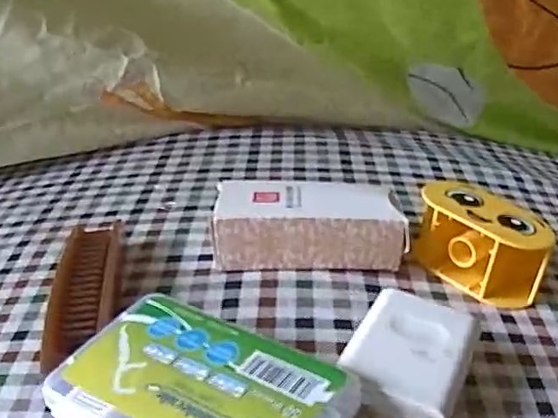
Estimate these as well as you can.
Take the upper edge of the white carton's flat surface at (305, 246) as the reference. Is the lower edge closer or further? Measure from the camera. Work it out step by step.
Normal (right, down, forward): (0.00, 0.40, -0.92)
Result: further
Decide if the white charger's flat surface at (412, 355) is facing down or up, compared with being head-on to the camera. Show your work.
Normal (right, down, forward): (0.02, -0.88, -0.48)
Result: up
